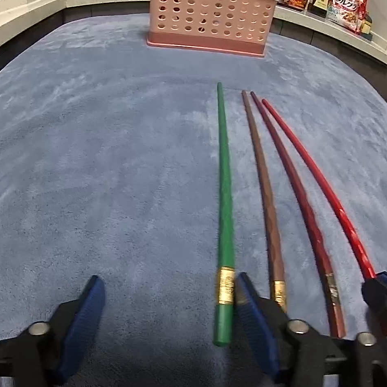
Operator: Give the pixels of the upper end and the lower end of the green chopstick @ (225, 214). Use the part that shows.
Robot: (218, 82) and (221, 346)
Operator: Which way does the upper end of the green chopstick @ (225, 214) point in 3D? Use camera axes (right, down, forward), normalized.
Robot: x=0.06, y=-0.77, z=0.63
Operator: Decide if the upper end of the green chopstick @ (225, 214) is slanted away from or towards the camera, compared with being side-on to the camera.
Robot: away
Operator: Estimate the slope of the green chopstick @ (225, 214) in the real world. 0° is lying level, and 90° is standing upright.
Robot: 0°
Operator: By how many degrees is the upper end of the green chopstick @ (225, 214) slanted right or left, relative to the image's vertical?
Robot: left by 1°
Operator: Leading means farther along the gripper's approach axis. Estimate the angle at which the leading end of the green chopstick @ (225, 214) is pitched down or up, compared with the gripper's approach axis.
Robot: up by 40°
